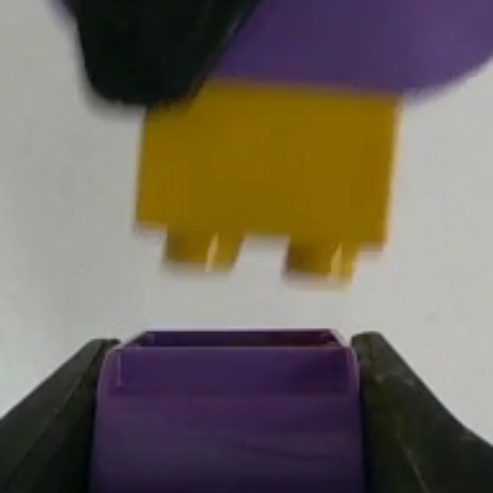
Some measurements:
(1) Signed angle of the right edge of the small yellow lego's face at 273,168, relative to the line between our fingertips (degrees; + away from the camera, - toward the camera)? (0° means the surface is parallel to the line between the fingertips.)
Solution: -2
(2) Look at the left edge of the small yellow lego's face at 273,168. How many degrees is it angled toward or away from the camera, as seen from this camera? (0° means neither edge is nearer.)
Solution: 2° away from the camera
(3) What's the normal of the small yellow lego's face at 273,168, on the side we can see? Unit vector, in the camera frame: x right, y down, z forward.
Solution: (-0.07, 0.10, -0.99)
